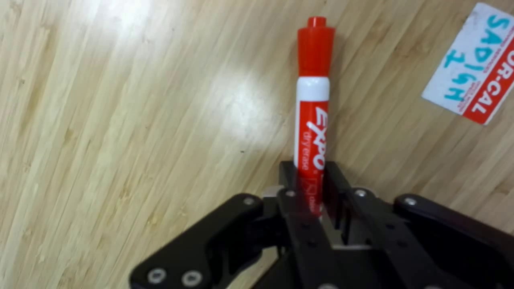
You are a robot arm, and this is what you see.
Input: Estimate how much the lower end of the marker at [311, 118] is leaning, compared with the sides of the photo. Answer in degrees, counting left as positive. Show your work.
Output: Ends: lower [308, 214]; upper [315, 16]
Result: 2
